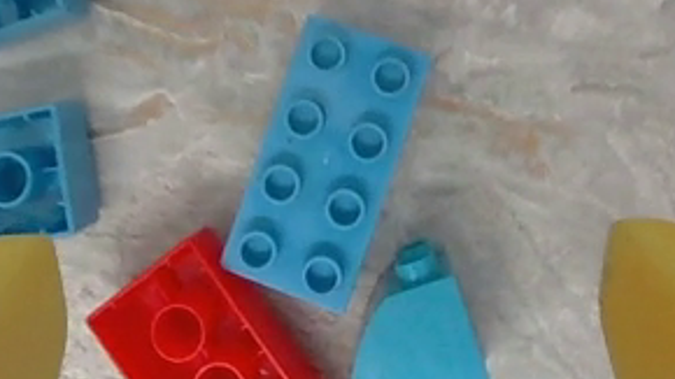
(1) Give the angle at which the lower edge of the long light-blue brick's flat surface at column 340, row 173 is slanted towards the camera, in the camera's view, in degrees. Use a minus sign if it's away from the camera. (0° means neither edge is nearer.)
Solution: -5
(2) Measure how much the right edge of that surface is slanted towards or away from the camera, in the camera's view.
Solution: towards the camera by 6°
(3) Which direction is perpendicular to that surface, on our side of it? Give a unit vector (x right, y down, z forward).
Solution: x=-0.10, y=0.11, z=-0.99
